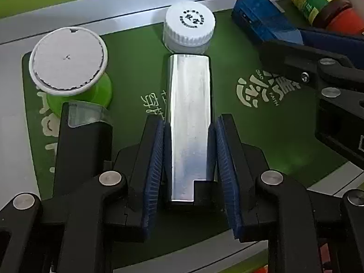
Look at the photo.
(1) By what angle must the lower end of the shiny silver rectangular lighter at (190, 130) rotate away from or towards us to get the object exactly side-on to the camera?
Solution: Turn it away from us by 25 degrees.
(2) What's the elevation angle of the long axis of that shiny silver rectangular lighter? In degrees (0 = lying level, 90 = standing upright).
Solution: 1 degree.
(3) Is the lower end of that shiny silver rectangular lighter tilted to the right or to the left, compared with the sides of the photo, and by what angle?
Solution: 0 degrees.
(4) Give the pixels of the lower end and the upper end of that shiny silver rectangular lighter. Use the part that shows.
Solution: (190, 205) and (190, 54)
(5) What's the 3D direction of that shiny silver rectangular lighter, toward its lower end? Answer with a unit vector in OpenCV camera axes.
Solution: x=-0.02, y=0.93, z=-0.37
